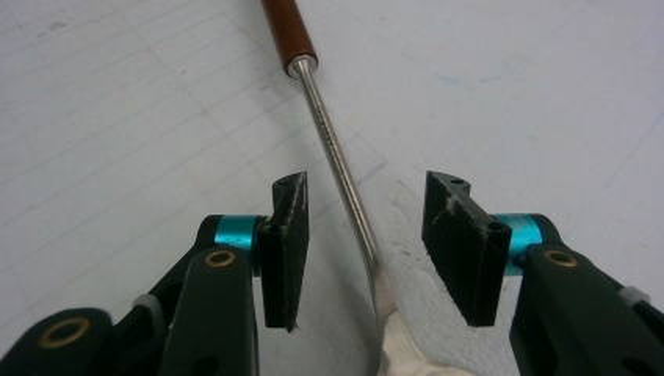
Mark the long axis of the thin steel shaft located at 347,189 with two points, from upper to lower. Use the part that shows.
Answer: 299,58 and 395,323
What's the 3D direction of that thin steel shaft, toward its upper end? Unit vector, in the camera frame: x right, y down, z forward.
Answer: x=-0.32, y=-0.91, z=0.28
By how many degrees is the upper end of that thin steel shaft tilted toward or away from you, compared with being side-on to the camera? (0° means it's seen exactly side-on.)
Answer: 18° away from me
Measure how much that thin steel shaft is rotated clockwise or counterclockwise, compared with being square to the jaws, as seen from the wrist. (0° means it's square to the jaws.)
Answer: 22° counterclockwise
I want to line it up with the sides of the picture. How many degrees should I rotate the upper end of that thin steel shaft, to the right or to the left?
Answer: Turn it 20° to the right
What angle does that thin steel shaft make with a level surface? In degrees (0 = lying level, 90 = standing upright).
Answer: 10°
